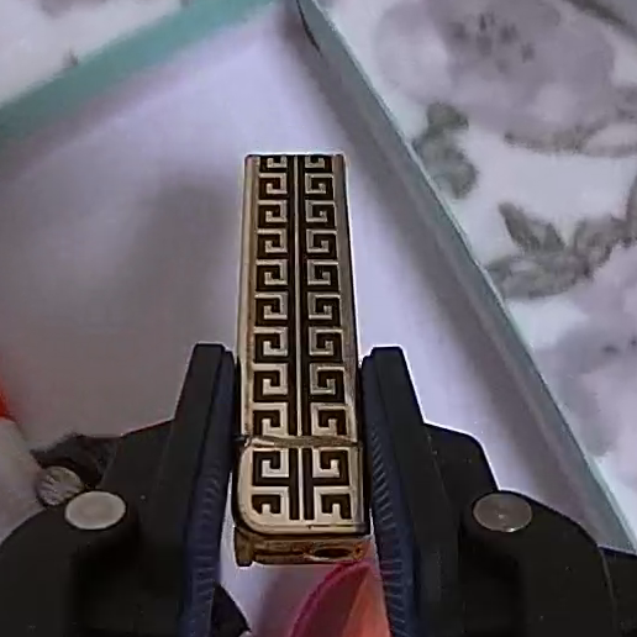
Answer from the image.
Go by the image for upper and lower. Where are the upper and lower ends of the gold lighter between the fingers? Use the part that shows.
294,153 and 304,563
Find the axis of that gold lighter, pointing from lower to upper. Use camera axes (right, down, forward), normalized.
x=-0.04, y=-0.79, z=0.61
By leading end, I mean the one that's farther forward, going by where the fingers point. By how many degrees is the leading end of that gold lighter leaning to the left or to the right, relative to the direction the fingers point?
to the left by 1°
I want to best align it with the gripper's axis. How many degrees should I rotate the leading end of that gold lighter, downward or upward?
turn it downward by 26°
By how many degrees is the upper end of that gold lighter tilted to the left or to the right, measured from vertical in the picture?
to the left by 1°
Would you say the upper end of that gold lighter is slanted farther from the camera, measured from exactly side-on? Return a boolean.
true
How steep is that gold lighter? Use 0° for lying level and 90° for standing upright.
21°
